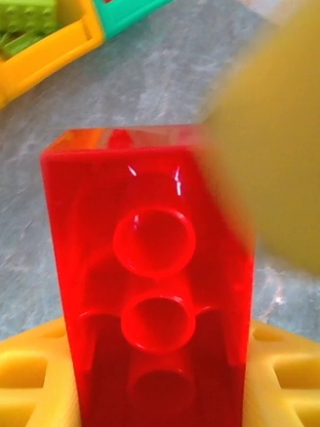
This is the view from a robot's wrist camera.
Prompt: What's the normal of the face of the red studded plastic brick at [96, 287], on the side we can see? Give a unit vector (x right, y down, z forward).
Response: (0.00, 0.36, -0.93)

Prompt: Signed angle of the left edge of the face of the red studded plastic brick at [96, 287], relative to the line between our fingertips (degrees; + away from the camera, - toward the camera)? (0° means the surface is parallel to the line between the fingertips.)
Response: -1

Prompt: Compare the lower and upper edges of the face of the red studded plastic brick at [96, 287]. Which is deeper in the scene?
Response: the lower edge

